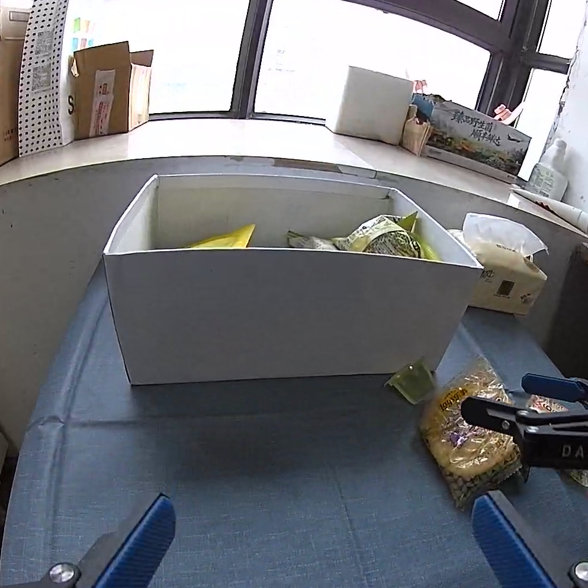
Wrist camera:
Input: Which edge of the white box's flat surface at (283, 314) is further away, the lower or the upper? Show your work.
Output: Normal (right, down, forward): x=0.17, y=0.54, z=-0.82
Result: lower
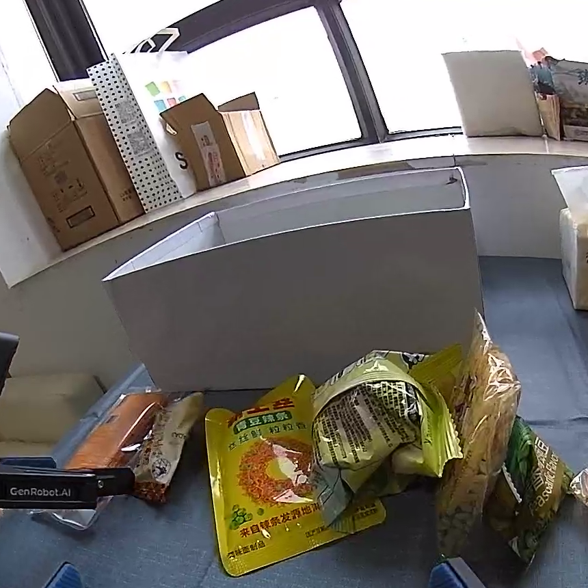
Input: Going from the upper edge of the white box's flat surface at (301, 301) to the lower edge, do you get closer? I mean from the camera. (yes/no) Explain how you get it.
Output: Normal (right, down, forward): x=-0.32, y=0.42, z=-0.85
Result: no
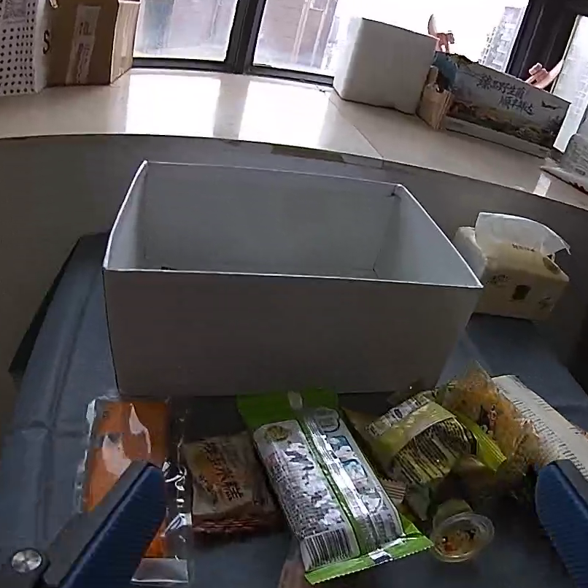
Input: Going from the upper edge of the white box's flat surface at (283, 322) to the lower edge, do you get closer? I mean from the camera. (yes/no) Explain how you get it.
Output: Normal (right, down, forward): x=0.15, y=0.60, z=-0.79
Result: no
